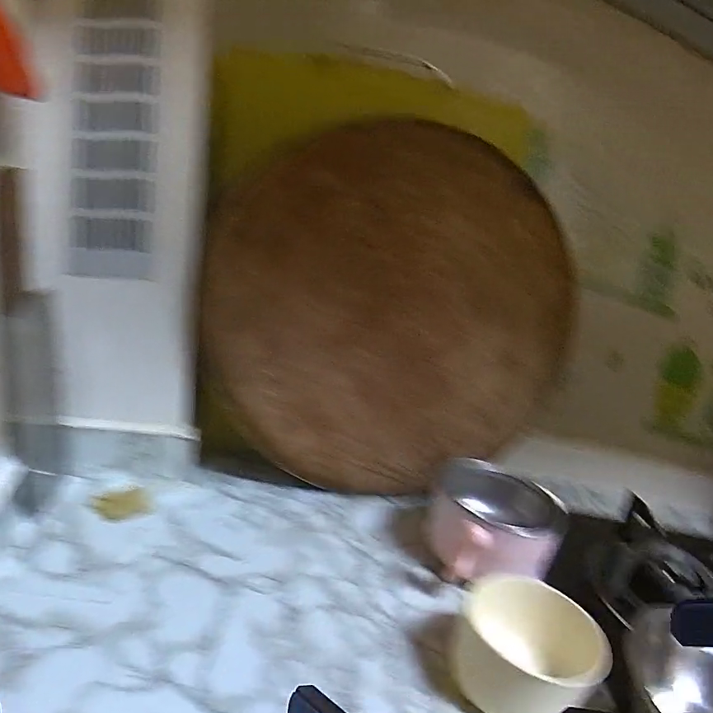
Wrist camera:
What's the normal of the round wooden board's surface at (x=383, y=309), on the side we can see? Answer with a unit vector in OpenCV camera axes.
[0.26, 0.33, -0.91]

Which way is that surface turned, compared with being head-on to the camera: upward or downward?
Downward

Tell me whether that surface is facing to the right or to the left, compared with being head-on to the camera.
To the right

